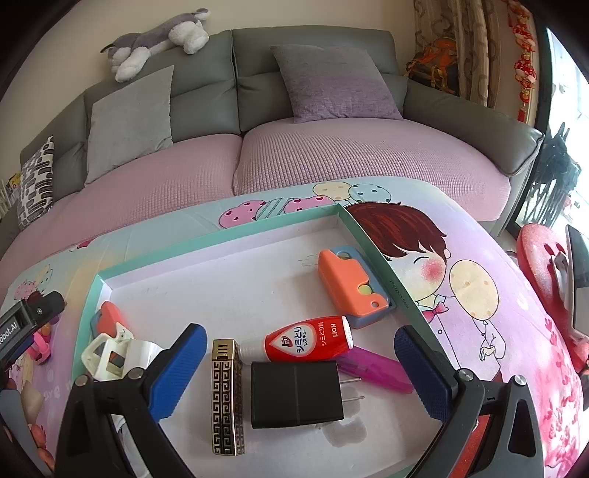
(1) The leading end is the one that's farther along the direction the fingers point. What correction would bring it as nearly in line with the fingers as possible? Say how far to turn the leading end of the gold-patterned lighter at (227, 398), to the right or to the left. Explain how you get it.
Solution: Ends: upper (227, 338); lower (231, 456)
Axis, lower to upper (right, down, forward): [-0.10, -0.69, 0.71]
Fingers: [0.02, -0.17, 0.99]
Result: turn it right by 8°
